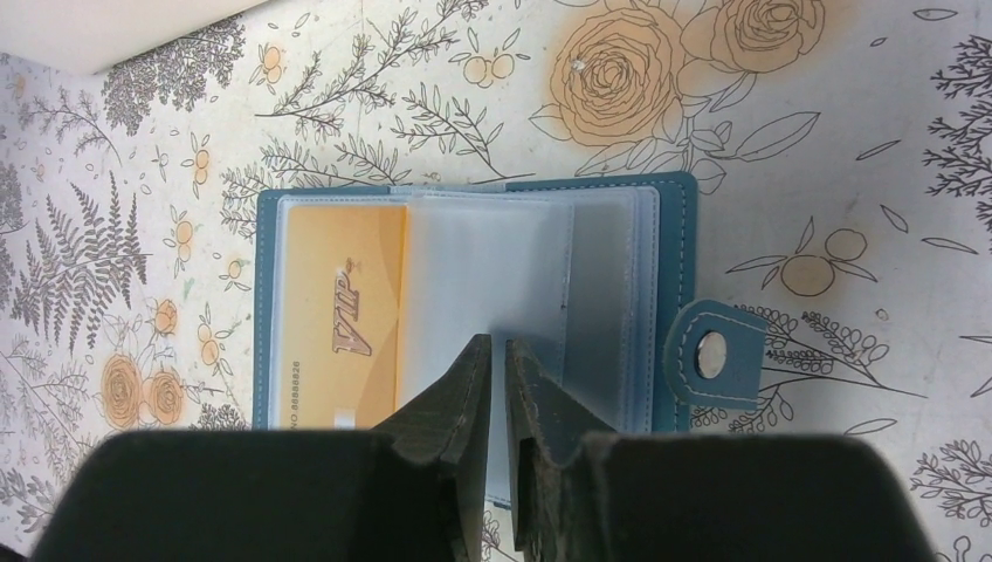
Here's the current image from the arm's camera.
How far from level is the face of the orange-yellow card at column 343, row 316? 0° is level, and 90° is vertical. 7°
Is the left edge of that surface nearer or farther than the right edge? Farther
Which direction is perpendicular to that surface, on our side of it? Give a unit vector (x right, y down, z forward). [-0.35, -0.01, -0.94]
